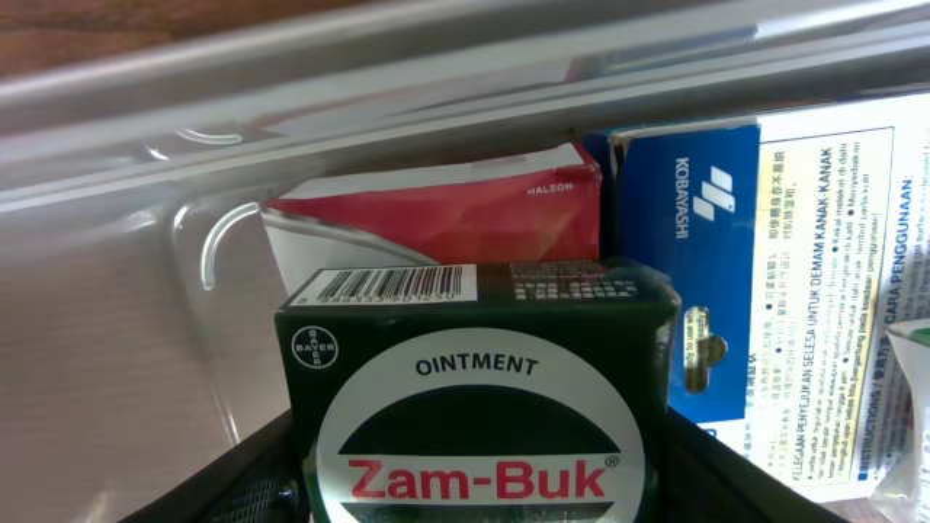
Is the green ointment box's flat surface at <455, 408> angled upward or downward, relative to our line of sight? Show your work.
Normal (right, down, forward): [-0.06, 0.24, -0.97]
Result: Downward.

